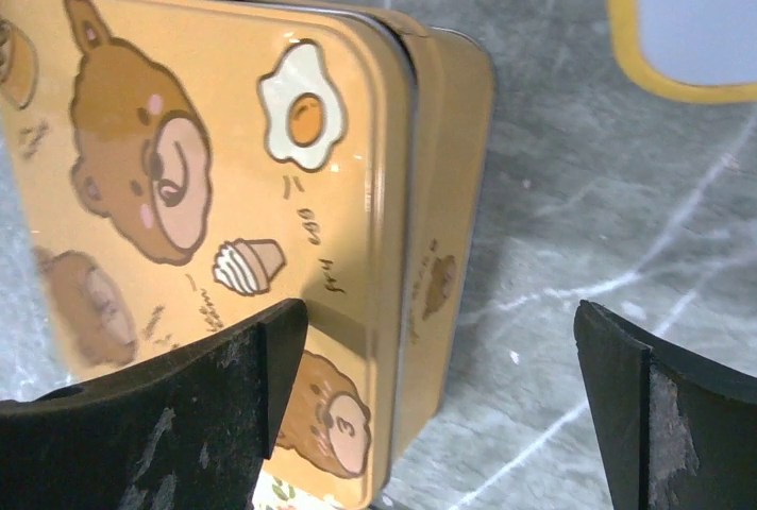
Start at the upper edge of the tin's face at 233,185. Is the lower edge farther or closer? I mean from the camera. farther
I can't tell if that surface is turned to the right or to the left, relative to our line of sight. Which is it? to the left
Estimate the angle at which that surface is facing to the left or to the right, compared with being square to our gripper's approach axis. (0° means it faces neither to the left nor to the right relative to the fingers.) to the left by 26 degrees
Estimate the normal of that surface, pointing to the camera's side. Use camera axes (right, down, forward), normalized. (-0.54, 0.34, -0.77)
